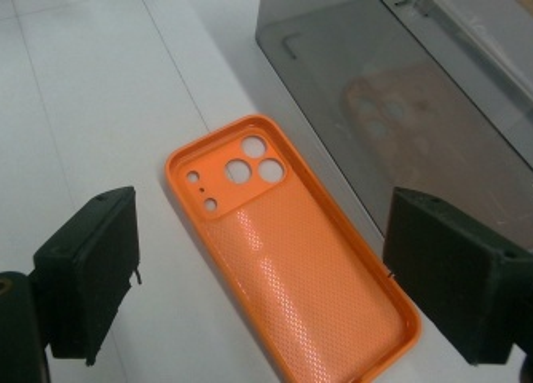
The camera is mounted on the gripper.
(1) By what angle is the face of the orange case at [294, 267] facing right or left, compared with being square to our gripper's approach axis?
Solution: 4° right
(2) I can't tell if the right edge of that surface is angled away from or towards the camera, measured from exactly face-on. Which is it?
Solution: away
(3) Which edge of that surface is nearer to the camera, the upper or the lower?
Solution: lower
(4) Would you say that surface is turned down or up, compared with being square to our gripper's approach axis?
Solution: up
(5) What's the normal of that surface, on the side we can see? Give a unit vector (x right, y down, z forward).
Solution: x=0.16, y=-0.39, z=-0.91
